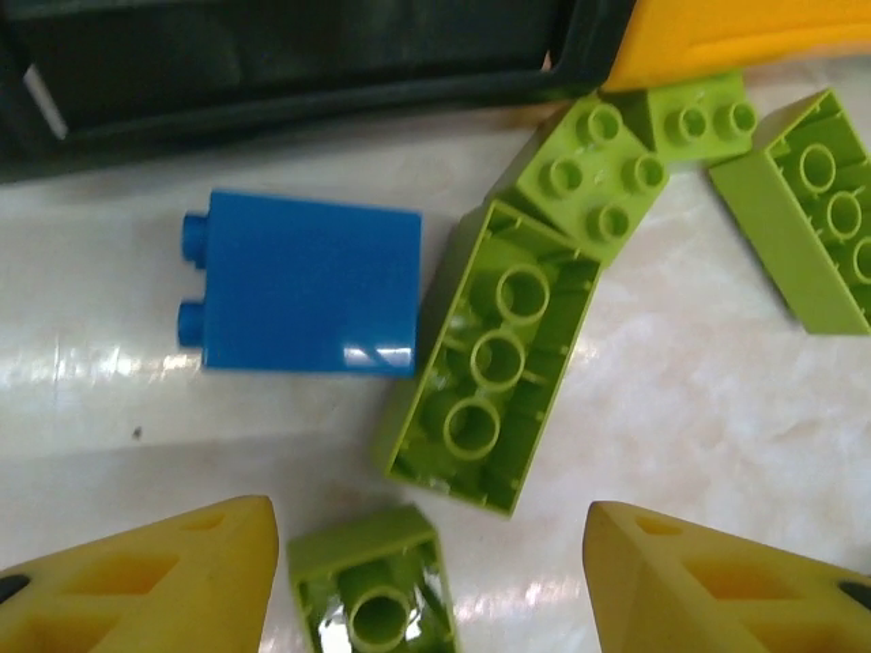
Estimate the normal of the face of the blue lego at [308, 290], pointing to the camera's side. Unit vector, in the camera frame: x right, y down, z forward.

[0.29, 0.02, -0.96]

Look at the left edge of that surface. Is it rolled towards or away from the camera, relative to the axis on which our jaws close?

Towards.

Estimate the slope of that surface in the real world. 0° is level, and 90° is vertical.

2 degrees.

